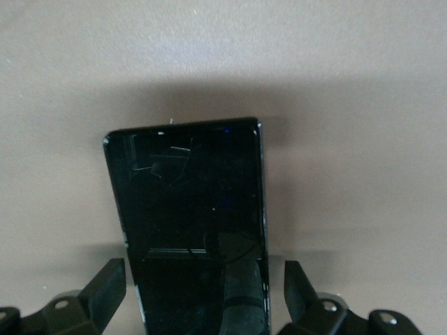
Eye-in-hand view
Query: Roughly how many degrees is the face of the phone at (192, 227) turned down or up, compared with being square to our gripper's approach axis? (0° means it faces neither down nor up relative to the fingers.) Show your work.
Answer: Normal (right, down, forward): (-0.04, 0.30, -0.95)
Fingers: (0.00, -0.11, 0.99)
Result: down by 11°
